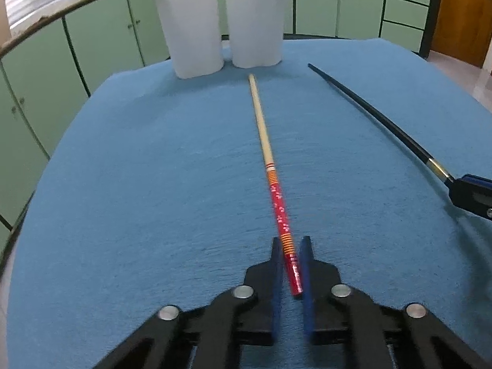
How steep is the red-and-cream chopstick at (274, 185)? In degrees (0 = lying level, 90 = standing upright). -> 1 degree
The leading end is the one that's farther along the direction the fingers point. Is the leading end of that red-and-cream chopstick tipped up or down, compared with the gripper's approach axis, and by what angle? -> Up by 35 degrees
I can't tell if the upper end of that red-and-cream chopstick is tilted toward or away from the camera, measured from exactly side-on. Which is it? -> Away from the camera
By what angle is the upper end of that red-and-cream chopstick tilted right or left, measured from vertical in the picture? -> Left by 12 degrees
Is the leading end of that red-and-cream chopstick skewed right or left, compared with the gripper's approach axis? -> Left
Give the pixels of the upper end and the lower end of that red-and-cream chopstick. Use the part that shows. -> (251, 74) and (299, 295)
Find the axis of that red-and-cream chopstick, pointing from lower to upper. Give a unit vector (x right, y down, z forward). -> (-0.09, -0.76, 0.64)
